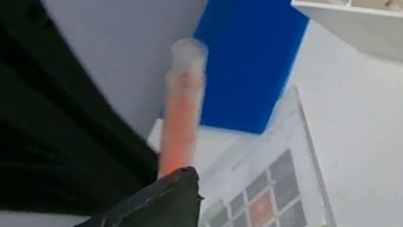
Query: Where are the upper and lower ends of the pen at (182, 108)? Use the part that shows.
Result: (190, 38) and (174, 179)
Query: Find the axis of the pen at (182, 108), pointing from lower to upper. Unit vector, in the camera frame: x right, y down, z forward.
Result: x=0.10, y=-0.74, z=-0.66
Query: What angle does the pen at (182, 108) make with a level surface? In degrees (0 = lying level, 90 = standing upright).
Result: 30 deg
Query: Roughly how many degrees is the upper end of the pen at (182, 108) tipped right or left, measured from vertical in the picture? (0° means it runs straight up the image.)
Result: 7 deg right
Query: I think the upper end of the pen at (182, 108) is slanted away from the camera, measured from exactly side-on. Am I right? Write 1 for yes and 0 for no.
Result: 0
